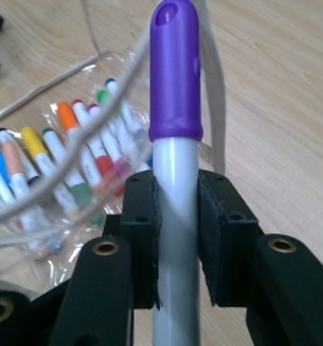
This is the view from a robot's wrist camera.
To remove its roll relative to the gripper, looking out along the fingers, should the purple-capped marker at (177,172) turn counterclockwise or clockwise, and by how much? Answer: 0°
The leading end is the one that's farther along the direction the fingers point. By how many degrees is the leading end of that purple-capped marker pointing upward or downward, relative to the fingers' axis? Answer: Upward by 64°
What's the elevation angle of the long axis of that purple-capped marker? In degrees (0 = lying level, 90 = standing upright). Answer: 19°
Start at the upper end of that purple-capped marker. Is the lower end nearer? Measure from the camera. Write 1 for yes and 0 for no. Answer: 1
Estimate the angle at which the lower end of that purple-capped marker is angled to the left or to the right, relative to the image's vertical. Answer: To the right by 1°
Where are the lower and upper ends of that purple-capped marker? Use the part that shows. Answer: (179,344) and (175,0)
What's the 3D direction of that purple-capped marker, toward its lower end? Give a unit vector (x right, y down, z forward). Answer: x=0.01, y=0.99, z=-0.13
